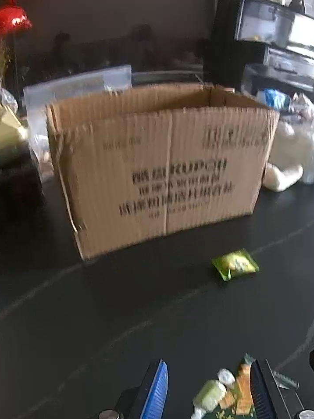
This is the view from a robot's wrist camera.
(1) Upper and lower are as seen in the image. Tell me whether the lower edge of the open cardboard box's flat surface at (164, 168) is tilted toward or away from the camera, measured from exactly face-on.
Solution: away from the camera
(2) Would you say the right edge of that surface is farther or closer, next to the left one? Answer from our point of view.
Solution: farther
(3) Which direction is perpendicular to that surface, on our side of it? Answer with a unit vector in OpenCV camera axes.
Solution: x=0.36, y=0.56, z=-0.75
